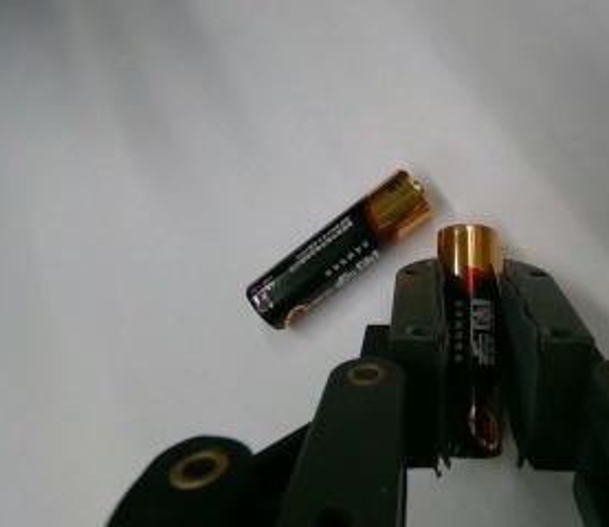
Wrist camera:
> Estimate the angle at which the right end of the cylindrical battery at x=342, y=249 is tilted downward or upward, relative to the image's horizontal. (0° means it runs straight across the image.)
Upward by 37 deg.
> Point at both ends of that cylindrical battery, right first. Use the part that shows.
x=422, y=189 and x=259, y=313
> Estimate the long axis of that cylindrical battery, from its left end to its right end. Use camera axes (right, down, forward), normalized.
[0.78, -0.61, -0.16]
